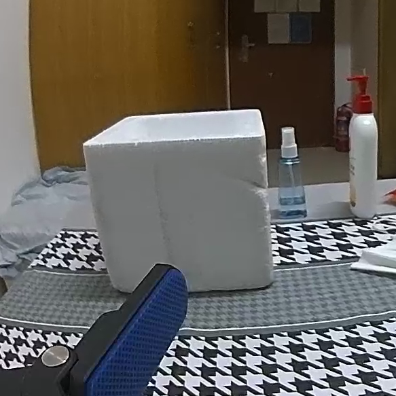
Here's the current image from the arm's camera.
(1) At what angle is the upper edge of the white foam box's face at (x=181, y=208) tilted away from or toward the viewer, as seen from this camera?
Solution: toward by 21°
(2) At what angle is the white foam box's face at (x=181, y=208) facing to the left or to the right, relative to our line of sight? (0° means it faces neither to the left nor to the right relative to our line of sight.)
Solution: left by 8°
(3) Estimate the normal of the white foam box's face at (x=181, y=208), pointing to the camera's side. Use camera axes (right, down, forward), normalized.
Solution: (-0.10, 0.34, -0.94)
